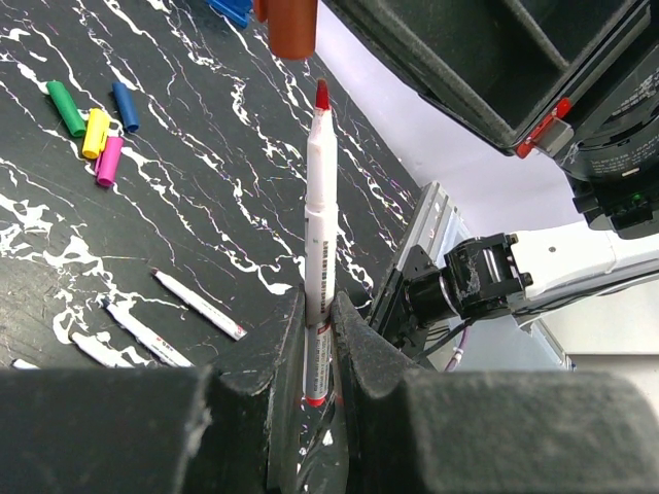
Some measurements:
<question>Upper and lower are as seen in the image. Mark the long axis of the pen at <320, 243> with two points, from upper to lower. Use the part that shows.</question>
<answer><324, 79> and <317, 406></answer>
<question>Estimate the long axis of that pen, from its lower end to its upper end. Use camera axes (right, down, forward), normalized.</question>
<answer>x=0.03, y=-0.83, z=-0.56</answer>
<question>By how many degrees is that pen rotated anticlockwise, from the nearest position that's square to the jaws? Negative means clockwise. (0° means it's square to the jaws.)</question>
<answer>-1</answer>
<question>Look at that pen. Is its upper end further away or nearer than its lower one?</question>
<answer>nearer</answer>
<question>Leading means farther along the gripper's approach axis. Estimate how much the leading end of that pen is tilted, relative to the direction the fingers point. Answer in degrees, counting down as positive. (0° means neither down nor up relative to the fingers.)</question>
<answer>-74</answer>
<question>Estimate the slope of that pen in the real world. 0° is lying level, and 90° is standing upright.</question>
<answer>43°</answer>
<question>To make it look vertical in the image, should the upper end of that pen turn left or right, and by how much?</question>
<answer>turn it 1° left</answer>
